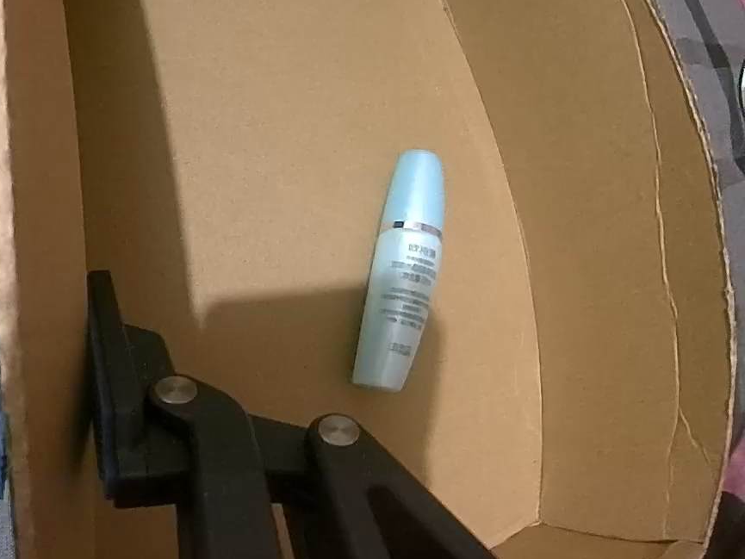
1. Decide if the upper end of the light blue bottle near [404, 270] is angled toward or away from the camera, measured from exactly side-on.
away from the camera
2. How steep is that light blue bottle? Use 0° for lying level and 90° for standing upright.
4°
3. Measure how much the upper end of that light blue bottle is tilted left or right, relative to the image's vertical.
right by 11°
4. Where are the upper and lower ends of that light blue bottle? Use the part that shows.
[421, 150] and [375, 389]
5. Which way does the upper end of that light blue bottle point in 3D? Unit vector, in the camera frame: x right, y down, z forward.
[0.19, -0.96, 0.18]
